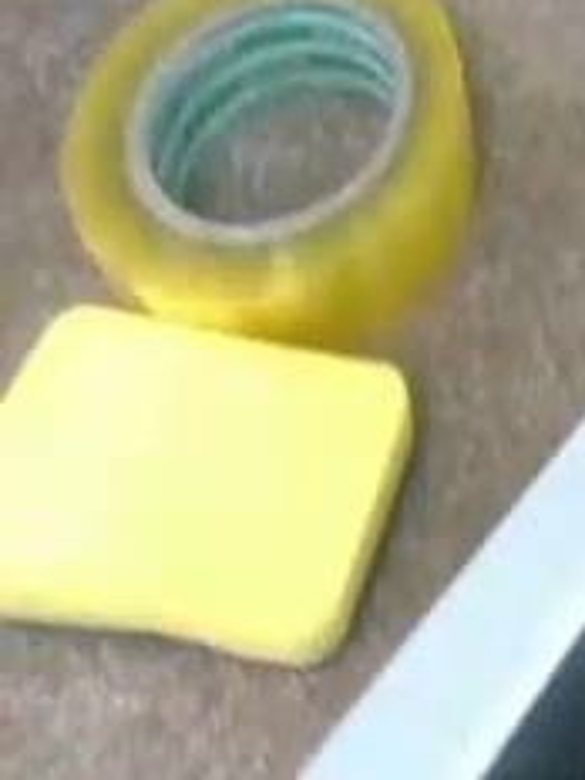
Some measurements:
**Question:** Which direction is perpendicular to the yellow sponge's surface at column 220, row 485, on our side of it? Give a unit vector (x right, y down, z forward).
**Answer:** [-0.23, -0.38, -0.90]

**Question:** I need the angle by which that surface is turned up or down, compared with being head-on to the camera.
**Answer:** 20° up

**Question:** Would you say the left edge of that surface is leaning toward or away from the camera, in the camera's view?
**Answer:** Away

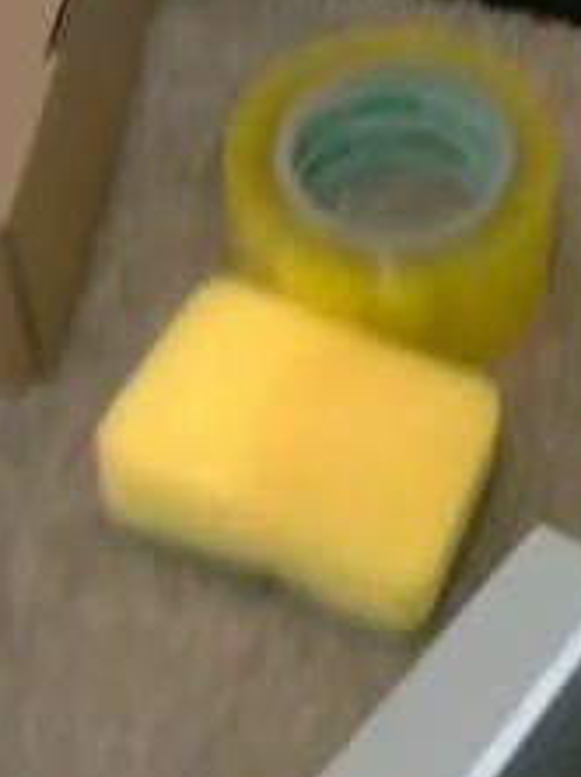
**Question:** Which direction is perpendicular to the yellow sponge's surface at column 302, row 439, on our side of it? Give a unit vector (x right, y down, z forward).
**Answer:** [-0.07, -0.60, -0.79]

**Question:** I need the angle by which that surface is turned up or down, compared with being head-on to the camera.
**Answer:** 36° up

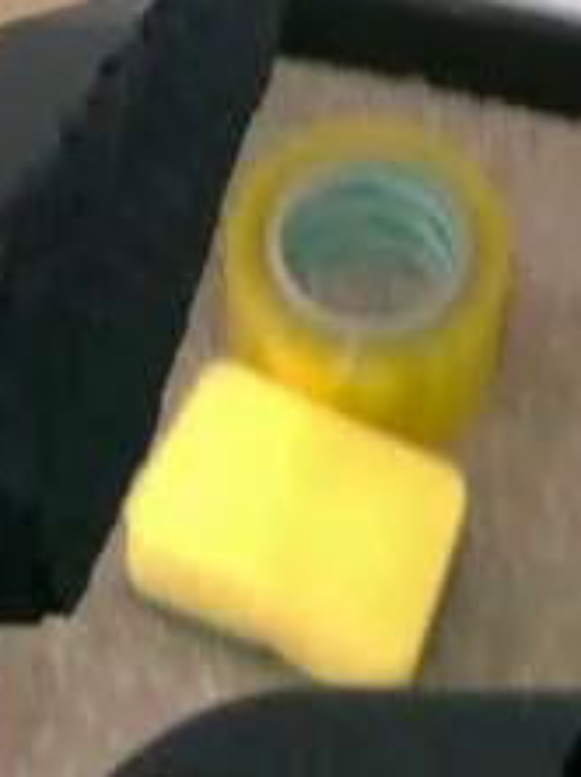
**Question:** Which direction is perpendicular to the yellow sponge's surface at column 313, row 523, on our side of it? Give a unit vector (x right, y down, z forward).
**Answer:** [0.03, -0.60, -0.80]

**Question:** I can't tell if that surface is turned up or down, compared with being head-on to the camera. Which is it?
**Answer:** Up

